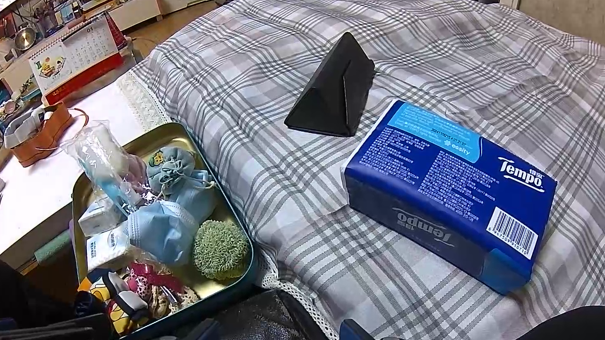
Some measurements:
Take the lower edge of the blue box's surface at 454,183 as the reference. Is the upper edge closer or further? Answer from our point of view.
Further.

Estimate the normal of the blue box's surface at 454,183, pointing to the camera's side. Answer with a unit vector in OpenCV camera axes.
[-0.21, -0.58, -0.78]

